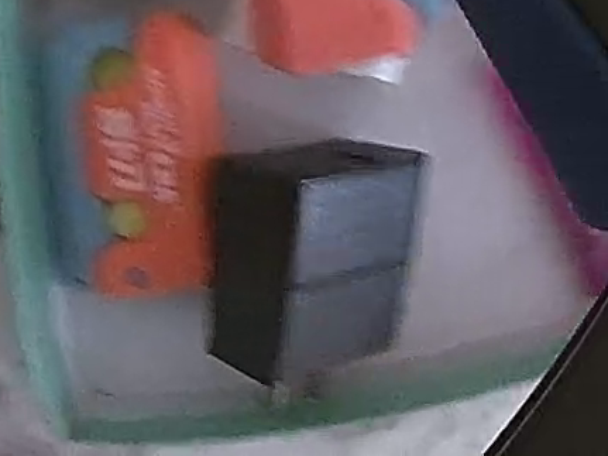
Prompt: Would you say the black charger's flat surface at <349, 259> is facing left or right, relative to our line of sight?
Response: Right

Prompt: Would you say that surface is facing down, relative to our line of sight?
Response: Yes

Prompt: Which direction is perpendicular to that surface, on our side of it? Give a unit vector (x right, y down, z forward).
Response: (0.57, 0.30, -0.76)

